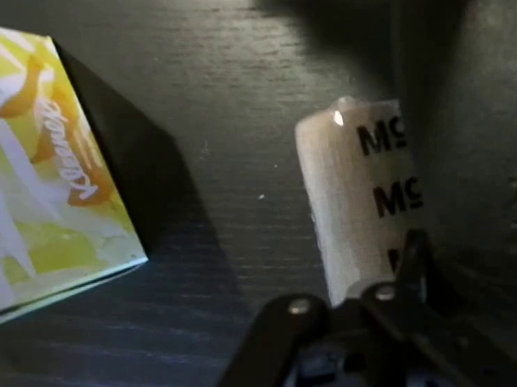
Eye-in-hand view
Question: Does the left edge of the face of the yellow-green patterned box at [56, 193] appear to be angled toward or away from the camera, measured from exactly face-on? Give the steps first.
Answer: Normal (right, down, forward): x=0.82, y=-0.34, z=-0.45
Result: toward

